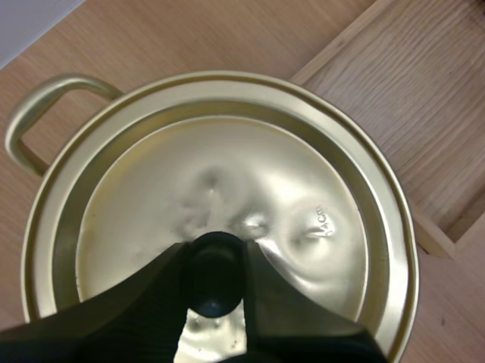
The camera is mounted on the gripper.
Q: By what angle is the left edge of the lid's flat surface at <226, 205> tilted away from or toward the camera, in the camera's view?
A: 6 degrees away from the camera
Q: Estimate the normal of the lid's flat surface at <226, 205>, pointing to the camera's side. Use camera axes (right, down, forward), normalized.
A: [-0.04, -0.03, -1.00]
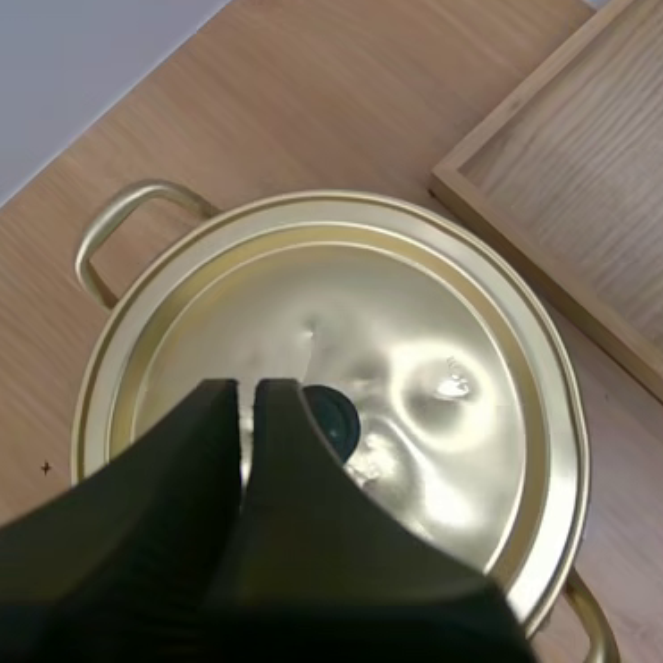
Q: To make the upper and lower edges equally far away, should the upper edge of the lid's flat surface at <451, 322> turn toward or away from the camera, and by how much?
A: turn it 8 degrees toward the camera
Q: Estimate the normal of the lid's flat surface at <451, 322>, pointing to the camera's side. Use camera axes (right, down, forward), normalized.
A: [-0.11, -0.13, -0.99]
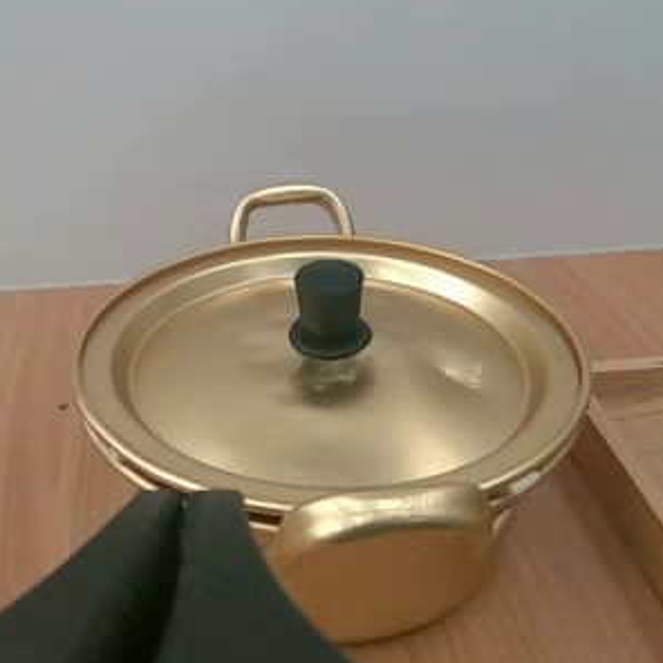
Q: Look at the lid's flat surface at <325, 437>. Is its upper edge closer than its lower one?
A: no
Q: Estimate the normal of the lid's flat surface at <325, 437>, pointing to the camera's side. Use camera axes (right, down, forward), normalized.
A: [0.03, -0.85, -0.52]
